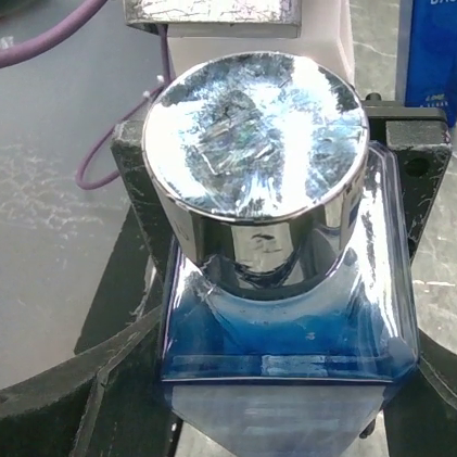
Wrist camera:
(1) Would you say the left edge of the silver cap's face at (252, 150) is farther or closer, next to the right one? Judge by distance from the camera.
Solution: farther
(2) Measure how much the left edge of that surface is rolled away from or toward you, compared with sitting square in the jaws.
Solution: away by 3°
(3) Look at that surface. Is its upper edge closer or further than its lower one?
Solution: further
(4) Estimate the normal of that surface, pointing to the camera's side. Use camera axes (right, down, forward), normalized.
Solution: x=-0.19, y=-0.52, z=-0.83
